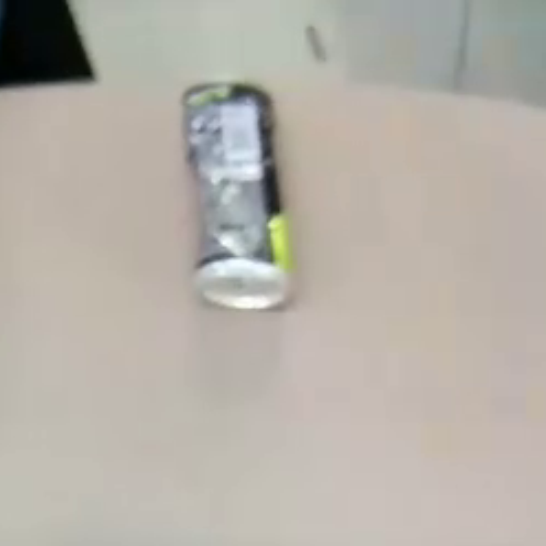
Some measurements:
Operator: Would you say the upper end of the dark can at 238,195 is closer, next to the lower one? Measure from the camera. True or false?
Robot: False.
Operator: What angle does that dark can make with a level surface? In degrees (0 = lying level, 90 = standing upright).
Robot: 2°.
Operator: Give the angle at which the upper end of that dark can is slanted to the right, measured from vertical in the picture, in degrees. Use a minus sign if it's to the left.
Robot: -6
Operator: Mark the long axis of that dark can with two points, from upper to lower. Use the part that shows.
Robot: 224,82 and 246,309
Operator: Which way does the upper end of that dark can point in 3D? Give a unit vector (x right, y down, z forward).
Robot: [-0.04, -0.94, 0.34]
